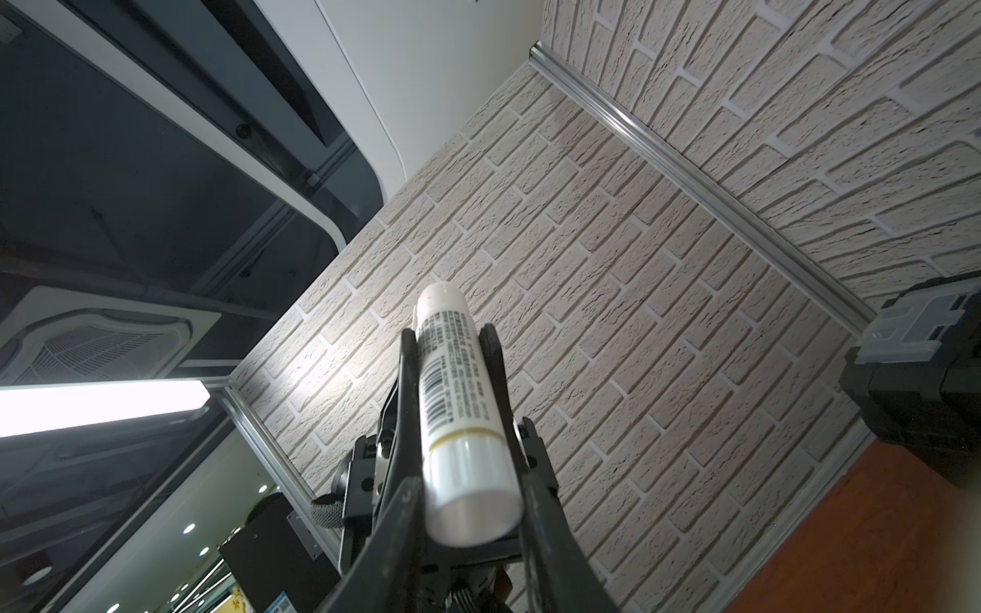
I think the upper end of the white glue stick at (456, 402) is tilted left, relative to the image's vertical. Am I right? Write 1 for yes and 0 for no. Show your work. Ends: upper (438, 282); lower (477, 544)
Result: 1
